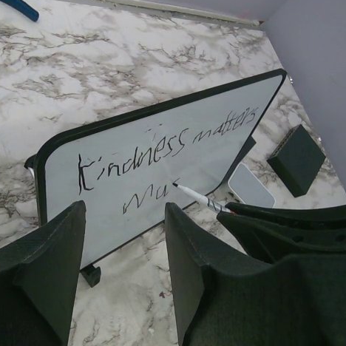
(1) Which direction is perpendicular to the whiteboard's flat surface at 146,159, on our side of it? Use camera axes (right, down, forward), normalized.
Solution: [0.65, 0.66, -0.39]
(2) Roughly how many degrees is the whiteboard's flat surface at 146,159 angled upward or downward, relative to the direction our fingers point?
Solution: 5 degrees downward
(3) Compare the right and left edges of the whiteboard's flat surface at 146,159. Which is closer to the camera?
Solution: The left edge
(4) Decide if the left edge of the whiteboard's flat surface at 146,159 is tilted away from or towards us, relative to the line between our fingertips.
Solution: Towards us
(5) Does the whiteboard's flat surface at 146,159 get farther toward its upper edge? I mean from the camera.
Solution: No
